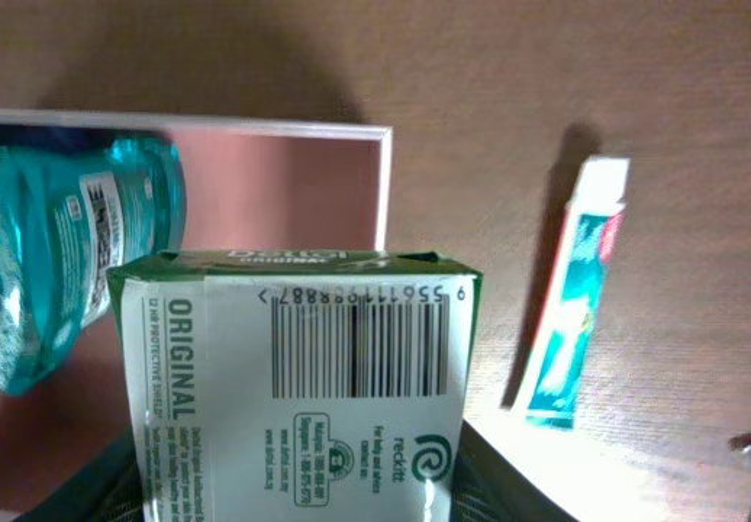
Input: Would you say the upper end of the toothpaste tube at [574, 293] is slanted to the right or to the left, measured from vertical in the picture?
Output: right
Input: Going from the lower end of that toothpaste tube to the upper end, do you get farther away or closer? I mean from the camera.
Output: closer
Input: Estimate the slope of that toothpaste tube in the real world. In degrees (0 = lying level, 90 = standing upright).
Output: 5 degrees
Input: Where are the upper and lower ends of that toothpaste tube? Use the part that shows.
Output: [608, 157] and [540, 425]
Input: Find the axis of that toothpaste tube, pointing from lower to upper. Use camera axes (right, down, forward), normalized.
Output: x=0.08, y=-0.94, z=-0.34
